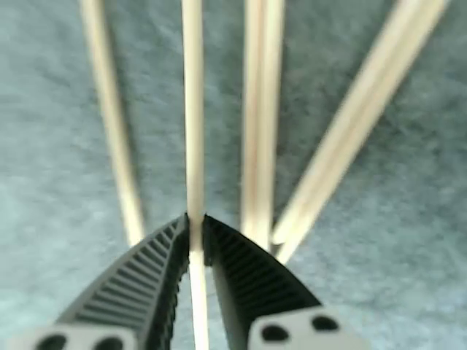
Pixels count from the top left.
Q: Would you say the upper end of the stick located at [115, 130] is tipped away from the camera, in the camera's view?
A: nope
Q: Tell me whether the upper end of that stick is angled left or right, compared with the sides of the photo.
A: left
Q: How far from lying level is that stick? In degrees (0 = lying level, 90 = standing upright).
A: 0 degrees
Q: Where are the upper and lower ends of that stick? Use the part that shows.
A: [90, 0] and [136, 244]
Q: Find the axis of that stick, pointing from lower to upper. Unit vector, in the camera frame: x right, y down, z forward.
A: [-0.06, -0.94, -0.34]
